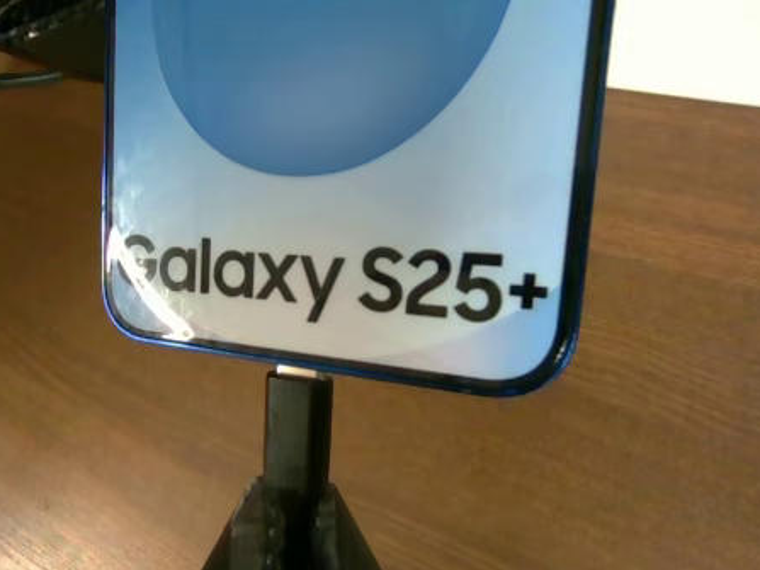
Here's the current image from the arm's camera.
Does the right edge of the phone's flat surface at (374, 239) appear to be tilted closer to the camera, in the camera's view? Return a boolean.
true
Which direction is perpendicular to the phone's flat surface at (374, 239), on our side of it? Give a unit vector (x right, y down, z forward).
(-0.22, 0.09, -0.97)
